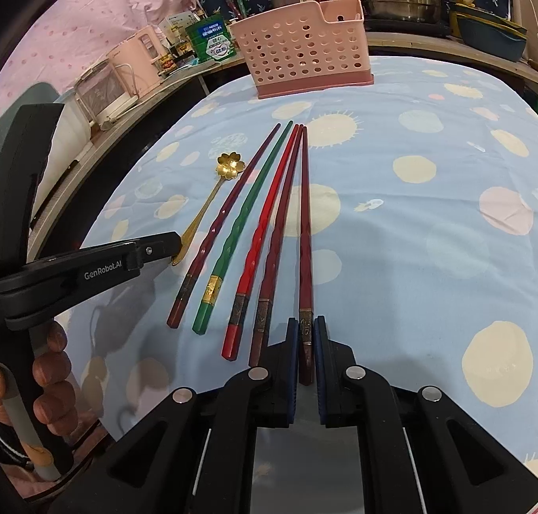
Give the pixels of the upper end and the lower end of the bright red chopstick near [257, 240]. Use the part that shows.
[297, 124] and [227, 360]
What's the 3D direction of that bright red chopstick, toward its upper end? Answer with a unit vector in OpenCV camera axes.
[0.21, -0.85, 0.48]
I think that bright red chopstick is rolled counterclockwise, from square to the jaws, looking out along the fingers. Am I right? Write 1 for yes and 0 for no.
0
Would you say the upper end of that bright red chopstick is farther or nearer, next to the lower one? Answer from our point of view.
Farther
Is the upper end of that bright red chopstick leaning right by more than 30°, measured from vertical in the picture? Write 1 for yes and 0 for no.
0
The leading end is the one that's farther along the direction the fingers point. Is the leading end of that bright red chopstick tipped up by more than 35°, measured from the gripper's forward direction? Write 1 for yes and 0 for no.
1
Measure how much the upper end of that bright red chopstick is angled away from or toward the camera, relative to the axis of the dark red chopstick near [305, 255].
5° toward the camera
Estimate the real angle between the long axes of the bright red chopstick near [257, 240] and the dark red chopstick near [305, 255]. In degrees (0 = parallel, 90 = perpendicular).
9°
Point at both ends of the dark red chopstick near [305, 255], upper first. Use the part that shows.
[305, 126] and [306, 385]
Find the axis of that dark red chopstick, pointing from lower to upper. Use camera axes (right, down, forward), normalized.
[0.07, -0.84, 0.54]
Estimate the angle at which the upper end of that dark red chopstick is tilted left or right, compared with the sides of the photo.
0°
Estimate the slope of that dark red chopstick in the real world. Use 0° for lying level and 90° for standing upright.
1°
